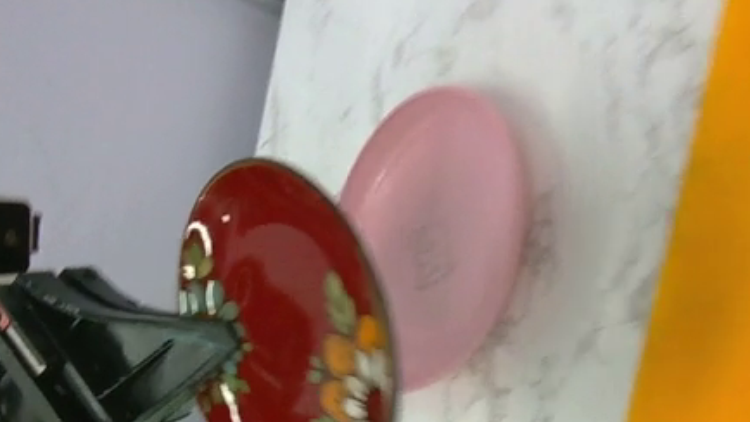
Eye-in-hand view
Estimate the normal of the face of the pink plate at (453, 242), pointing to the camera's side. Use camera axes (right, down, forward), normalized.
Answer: (-0.81, -0.25, -0.53)
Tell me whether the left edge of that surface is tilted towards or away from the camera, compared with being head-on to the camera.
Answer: away from the camera
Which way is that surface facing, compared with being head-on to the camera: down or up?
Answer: up
